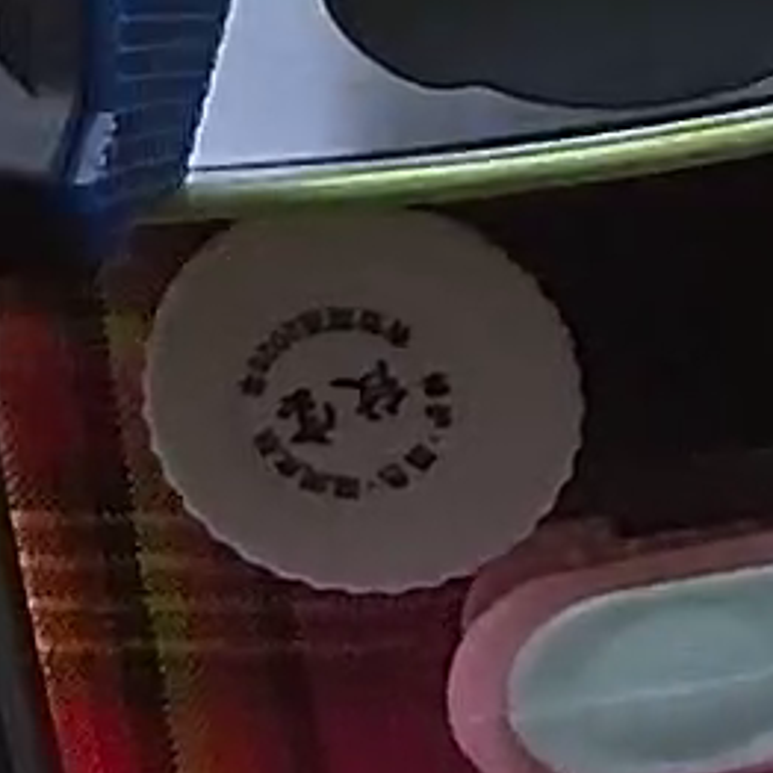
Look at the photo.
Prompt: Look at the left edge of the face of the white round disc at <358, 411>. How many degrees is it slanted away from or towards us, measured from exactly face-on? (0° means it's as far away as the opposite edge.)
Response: 0°

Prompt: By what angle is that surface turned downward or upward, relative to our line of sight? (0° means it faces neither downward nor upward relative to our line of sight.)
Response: 9° down

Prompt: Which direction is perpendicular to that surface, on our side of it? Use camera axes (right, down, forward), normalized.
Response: (0.01, 0.15, -0.99)

